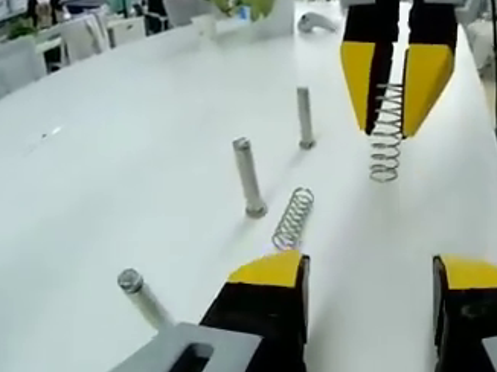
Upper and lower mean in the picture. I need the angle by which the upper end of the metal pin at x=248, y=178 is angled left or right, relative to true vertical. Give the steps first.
Ends: upper x=240, y=139; lower x=258, y=217
Axis, lower to upper (right, down, forward): (-0.17, -0.79, -0.59)
Up: (-0.18, -0.80, -0.57)
Result: 0 degrees
